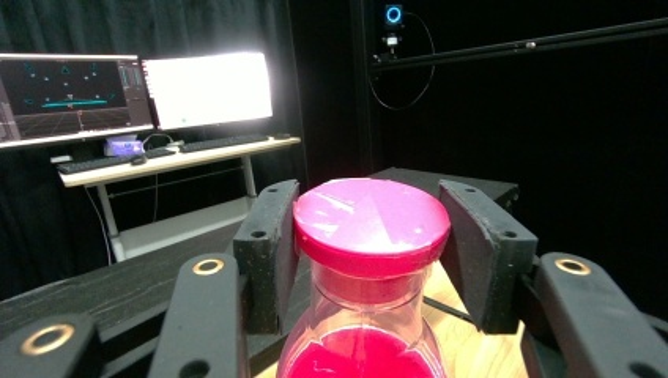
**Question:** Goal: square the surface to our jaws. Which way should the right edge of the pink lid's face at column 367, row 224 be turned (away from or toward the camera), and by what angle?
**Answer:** 0 deg

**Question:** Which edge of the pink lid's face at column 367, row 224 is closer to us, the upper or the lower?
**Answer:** Lower

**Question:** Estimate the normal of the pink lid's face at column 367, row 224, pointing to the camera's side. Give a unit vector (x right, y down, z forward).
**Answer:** [0.00, -0.92, -0.39]

